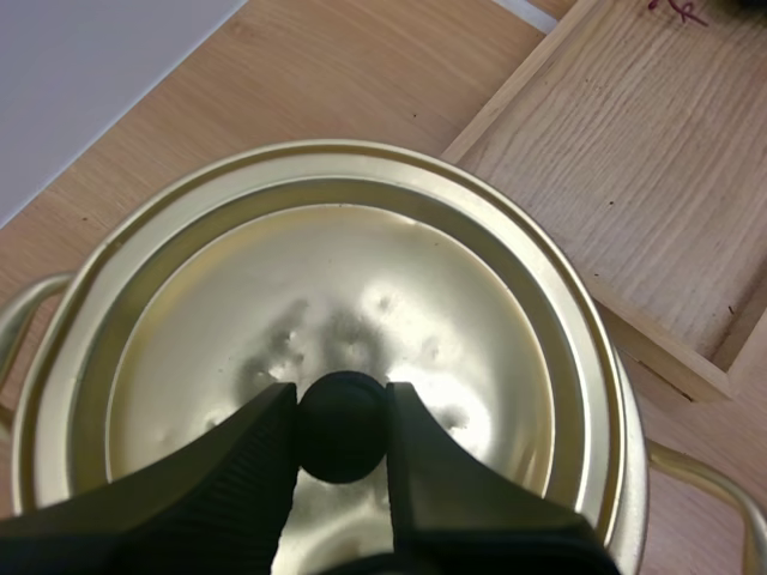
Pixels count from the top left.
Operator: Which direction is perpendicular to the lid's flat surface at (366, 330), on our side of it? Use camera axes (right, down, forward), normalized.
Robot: [0.00, -0.18, -0.98]
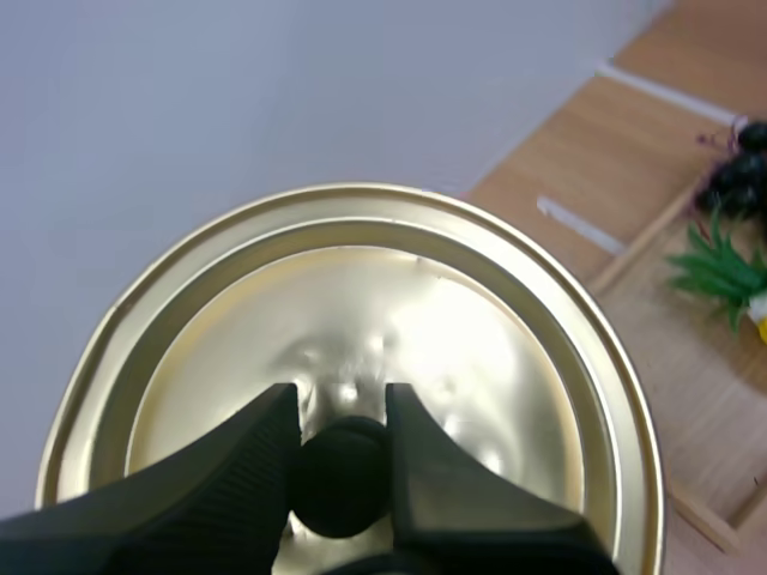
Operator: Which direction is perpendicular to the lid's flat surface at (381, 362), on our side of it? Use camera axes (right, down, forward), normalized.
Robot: [-0.08, -0.25, -0.97]
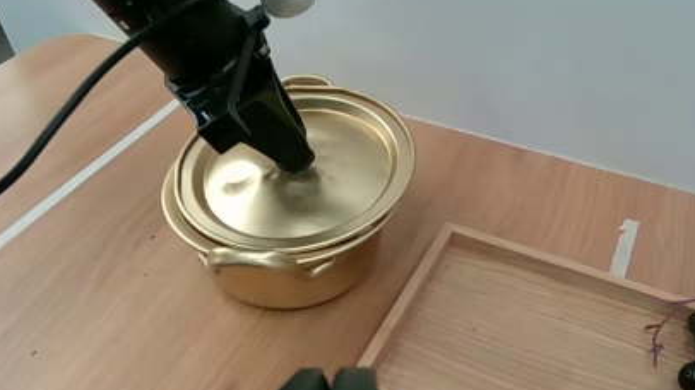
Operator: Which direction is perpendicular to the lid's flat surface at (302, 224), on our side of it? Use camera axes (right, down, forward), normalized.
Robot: [-0.06, -0.74, -0.67]
